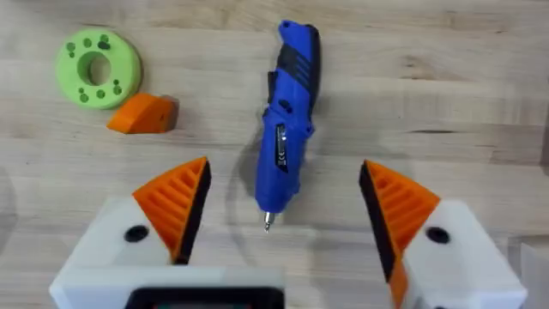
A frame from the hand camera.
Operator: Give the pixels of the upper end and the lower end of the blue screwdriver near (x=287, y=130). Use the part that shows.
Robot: (x=306, y=23) and (x=269, y=232)
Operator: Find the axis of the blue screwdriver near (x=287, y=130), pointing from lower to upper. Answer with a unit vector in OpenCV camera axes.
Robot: [0.17, -0.98, -0.03]
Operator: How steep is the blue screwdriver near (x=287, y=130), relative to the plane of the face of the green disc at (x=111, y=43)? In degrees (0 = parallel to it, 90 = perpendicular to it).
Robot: 3°
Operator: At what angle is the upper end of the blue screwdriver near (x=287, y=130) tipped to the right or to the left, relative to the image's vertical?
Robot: 10° to the right
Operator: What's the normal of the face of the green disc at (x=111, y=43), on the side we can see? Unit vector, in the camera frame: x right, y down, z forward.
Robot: [-0.03, 0.08, -1.00]
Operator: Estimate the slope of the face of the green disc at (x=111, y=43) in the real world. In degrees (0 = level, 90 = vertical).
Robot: 1°
